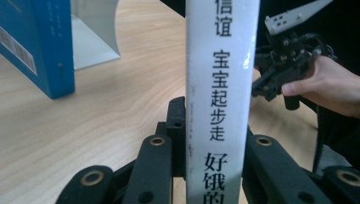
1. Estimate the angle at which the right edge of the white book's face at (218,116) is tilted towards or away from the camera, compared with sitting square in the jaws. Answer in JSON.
{"direction": "towards", "degrees": 3}
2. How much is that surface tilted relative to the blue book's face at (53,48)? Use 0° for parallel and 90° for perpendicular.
65°
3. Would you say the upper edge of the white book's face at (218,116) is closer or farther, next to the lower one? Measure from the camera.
Closer
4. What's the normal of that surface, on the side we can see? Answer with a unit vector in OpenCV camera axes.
[-0.05, 0.27, -0.96]
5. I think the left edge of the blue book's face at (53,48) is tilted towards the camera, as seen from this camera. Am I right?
Yes
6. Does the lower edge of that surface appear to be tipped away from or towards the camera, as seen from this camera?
Away
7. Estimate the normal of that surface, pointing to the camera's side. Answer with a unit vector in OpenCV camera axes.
[0.68, 0.67, -0.29]
